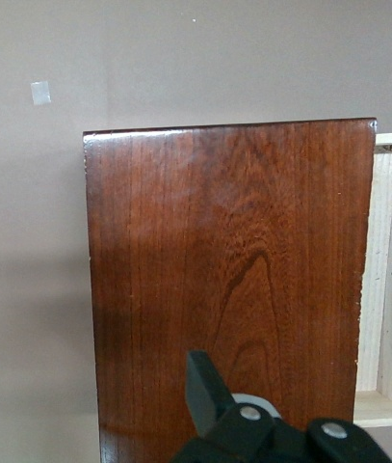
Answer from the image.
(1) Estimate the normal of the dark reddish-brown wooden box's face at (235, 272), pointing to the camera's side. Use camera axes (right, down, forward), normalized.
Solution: [0.29, 0.15, -0.95]
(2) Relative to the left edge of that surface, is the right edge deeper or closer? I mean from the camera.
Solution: Deeper.
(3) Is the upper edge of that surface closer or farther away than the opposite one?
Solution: Closer.
